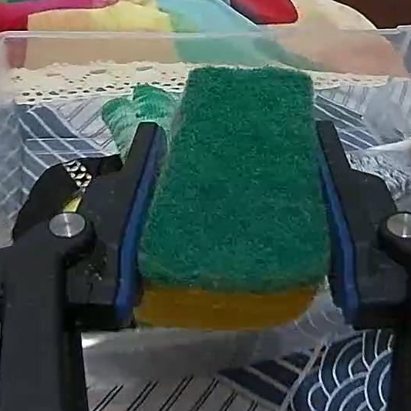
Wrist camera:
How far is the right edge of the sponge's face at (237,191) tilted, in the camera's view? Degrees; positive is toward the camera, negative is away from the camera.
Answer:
-3
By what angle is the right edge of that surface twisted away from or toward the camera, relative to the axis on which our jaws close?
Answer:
away from the camera by 2°
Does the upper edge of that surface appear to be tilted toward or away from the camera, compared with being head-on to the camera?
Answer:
away from the camera
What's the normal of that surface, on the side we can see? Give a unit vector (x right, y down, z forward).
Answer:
[0.00, -0.59, -0.81]
